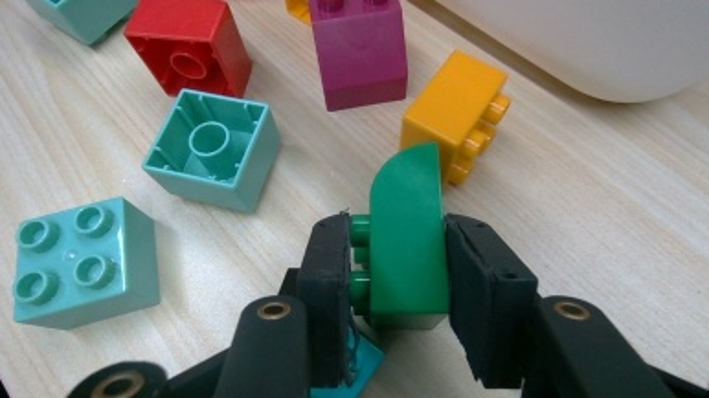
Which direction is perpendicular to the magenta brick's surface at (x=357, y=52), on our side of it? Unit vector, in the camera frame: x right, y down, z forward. x=0.07, y=0.37, z=-0.93
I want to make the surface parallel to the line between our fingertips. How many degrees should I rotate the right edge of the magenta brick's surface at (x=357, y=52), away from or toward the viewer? Turn it 5 degrees toward the viewer
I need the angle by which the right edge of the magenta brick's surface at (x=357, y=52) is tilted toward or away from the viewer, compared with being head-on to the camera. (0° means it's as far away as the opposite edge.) 4 degrees away from the viewer
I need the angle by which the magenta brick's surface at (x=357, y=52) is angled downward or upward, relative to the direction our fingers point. 7 degrees downward
